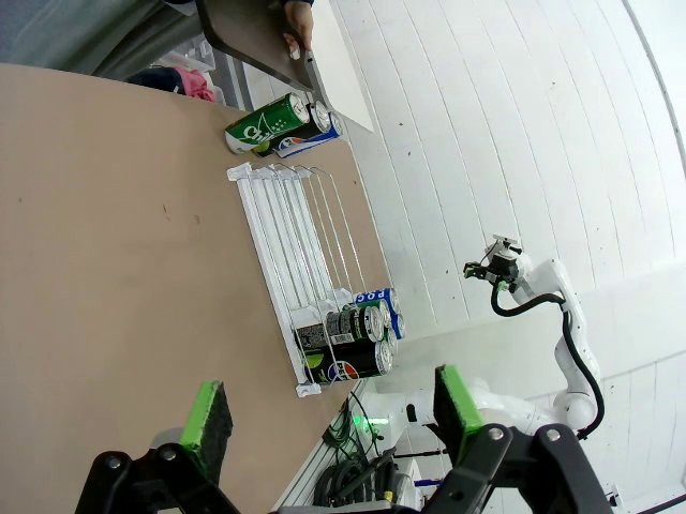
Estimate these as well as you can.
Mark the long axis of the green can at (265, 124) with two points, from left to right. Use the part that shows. (227, 144) and (305, 104)
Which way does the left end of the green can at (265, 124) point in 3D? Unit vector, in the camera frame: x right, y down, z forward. [-0.86, 0.22, 0.45]
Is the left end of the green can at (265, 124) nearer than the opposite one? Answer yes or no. no
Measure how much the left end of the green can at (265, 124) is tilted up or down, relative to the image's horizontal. 27° down
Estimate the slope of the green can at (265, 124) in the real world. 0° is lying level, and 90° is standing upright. 84°
